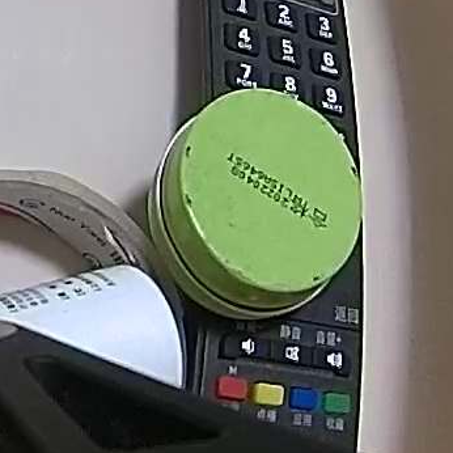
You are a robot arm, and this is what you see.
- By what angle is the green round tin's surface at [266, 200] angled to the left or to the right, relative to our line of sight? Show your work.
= Normal (right, down, forward): x=0.45, y=-0.30, z=-0.84
Result: 30 deg right
